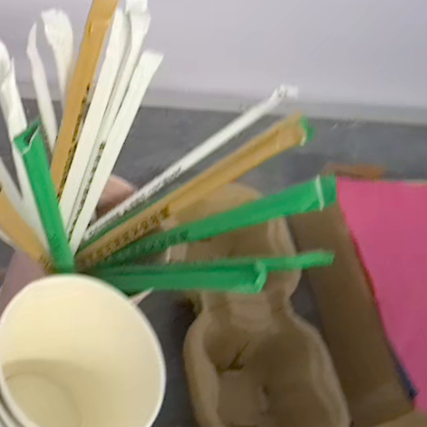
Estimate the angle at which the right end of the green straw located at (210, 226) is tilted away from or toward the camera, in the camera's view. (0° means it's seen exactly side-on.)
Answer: toward the camera by 33°
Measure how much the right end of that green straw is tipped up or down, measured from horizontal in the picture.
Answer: up by 17°
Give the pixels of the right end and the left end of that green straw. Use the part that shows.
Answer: (337, 187) and (101, 260)
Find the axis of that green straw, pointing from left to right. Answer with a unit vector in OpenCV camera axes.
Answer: x=0.82, y=-0.26, z=-0.52
